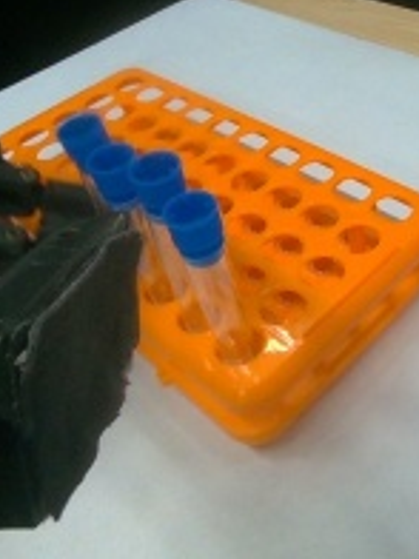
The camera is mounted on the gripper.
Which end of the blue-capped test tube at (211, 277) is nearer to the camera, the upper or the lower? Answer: upper
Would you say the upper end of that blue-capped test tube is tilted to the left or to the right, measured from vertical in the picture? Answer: left
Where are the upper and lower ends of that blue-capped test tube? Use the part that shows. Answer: (183, 193) and (240, 362)
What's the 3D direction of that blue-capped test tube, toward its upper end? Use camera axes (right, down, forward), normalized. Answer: (-0.20, -0.57, -0.80)
